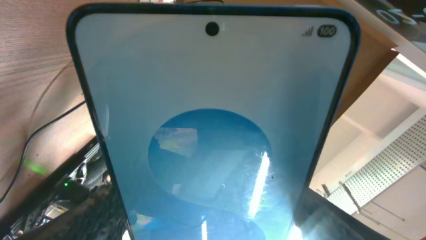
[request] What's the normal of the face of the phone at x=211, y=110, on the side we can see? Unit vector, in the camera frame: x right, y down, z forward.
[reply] x=0.01, y=0.47, z=-0.88
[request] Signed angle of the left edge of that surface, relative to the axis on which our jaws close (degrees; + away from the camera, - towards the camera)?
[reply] -1
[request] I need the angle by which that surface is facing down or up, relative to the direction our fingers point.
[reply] 2° down
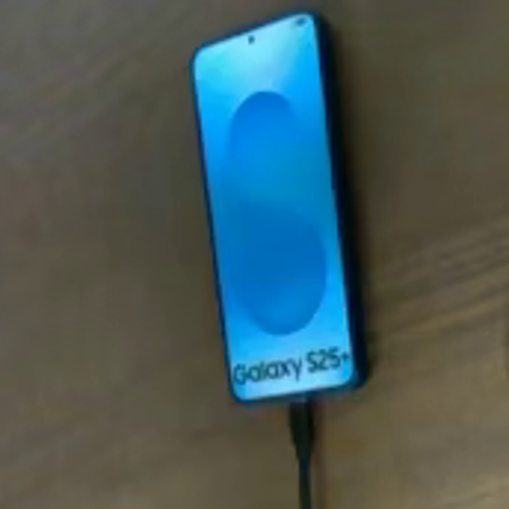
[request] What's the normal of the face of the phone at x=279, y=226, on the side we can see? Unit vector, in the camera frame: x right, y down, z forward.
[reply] x=-0.73, y=-0.13, z=-0.67
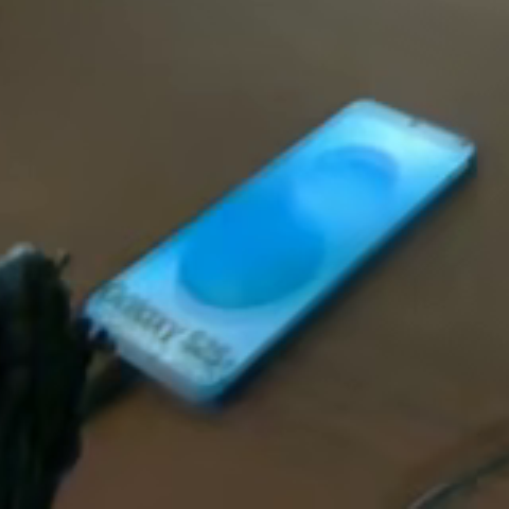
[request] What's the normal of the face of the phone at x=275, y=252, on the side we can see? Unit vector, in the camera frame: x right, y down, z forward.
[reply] x=-0.14, y=-0.72, z=-0.68
